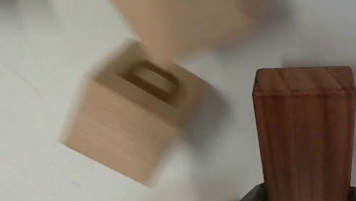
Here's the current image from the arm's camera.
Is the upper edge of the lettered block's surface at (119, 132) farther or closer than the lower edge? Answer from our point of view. closer
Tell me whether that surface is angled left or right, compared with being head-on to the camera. left
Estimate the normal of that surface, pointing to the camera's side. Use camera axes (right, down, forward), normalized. [-0.32, 0.52, -0.79]
